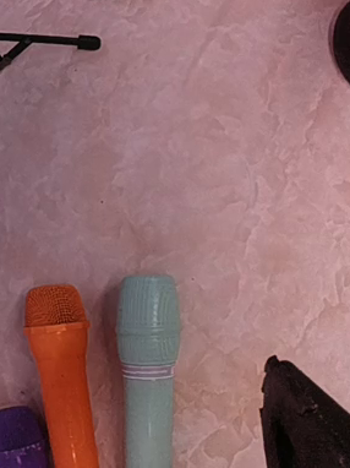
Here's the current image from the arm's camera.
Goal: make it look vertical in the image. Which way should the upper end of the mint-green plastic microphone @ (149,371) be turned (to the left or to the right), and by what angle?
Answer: Turn it to the right by 1 deg.
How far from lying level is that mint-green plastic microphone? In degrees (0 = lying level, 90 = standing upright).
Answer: 6 deg.
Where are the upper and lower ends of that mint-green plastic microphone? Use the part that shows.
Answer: (147,275) and (150,467)
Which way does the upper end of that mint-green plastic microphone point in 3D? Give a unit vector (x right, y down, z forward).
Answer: x=-0.05, y=-1.00, z=0.08
